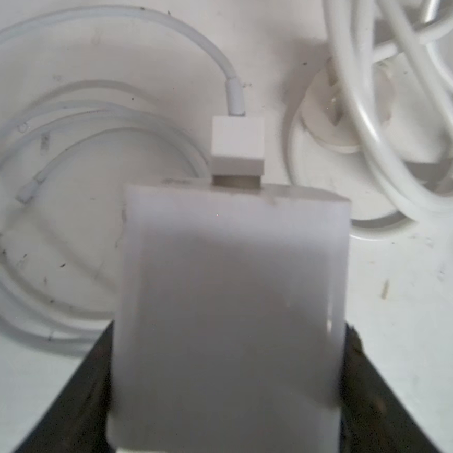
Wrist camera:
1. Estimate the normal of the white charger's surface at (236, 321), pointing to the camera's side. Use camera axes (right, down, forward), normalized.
(0.01, 0.20, -0.98)
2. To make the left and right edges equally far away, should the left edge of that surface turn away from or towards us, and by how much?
Turn it 2 degrees away from us.
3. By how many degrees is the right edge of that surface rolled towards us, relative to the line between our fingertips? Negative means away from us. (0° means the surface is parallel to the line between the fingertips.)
1
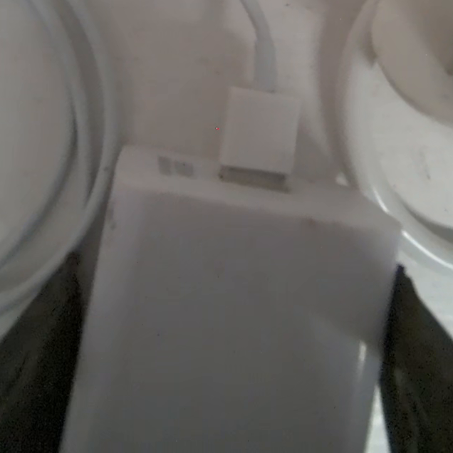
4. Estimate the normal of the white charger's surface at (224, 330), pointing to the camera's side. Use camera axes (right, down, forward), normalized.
(0.11, 0.37, -0.92)
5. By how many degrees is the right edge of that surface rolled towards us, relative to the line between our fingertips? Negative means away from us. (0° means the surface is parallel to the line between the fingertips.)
-5
